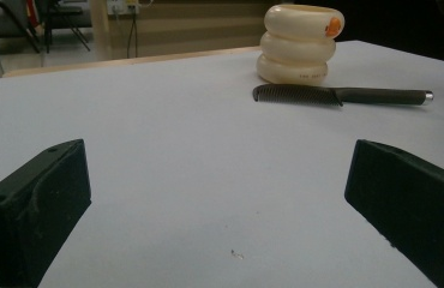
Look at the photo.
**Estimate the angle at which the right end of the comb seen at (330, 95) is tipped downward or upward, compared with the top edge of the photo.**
Down by 2 degrees

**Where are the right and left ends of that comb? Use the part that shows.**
(432, 98) and (253, 92)

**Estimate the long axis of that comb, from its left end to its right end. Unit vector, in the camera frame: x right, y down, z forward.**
[1.00, 0.05, 0.02]

